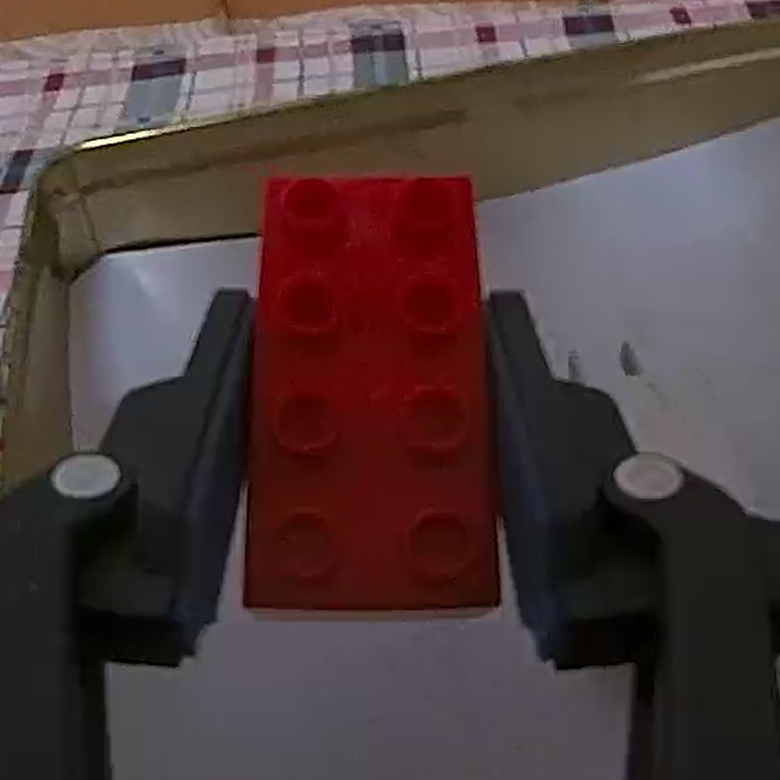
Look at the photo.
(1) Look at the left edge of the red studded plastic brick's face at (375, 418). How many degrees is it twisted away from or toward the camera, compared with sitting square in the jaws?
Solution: 1 deg toward the camera.
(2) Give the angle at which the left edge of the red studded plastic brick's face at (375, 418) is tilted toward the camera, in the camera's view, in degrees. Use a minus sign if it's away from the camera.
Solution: 3
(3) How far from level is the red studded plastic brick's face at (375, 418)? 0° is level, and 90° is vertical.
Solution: 21 deg.
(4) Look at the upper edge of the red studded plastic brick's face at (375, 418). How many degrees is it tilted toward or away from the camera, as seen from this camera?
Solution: 17 deg away from the camera.
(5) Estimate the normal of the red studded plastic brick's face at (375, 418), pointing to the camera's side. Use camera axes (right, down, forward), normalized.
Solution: (0.06, -0.32, -0.95)
